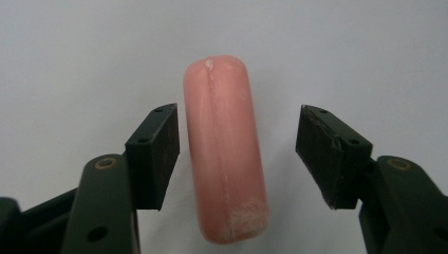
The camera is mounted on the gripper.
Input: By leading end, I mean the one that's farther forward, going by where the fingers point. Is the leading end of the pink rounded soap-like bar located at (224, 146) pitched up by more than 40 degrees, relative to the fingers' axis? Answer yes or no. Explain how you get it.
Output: Ends: upper (213, 56); lower (236, 242)
Axis, lower to upper (right, down, forward): [-0.12, -0.98, 0.15]
Fingers: [0.00, -0.30, 0.95]
Result: Yes
